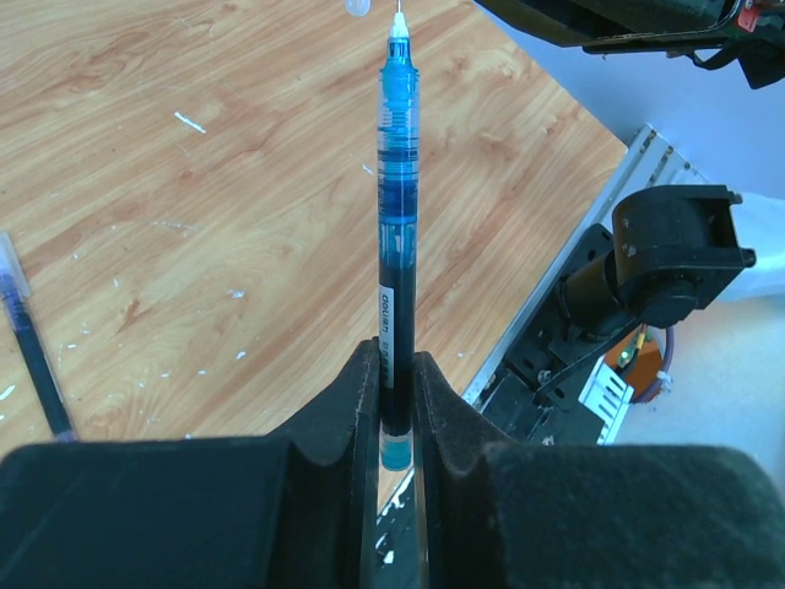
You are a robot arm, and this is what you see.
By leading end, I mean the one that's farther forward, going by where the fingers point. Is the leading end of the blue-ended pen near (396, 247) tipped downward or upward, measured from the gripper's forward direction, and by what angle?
60 degrees up
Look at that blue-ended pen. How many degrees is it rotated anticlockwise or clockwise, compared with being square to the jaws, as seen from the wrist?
1 degree anticlockwise
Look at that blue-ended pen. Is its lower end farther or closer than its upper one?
farther
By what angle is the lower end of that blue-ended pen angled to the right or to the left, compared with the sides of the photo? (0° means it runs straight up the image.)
0 degrees
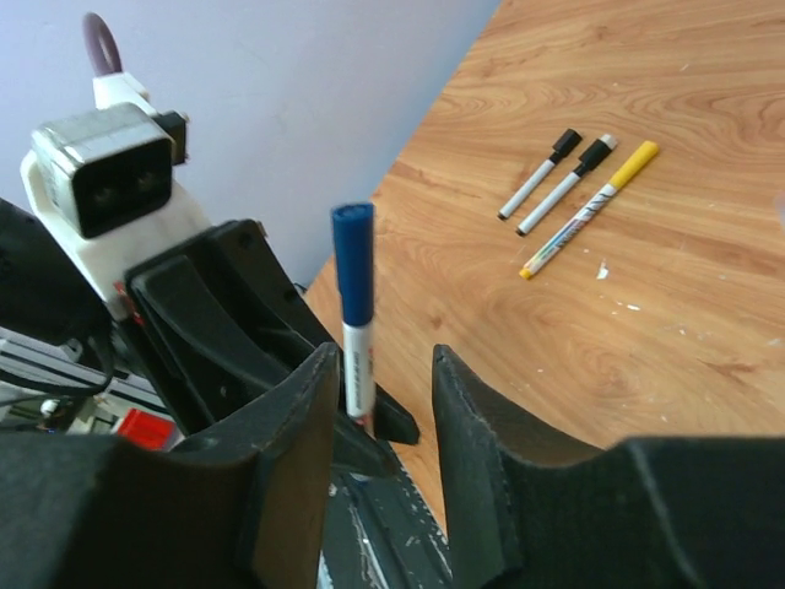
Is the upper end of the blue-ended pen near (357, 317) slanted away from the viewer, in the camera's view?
no
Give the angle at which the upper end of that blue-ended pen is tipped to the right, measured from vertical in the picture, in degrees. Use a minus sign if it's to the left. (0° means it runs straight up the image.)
-2
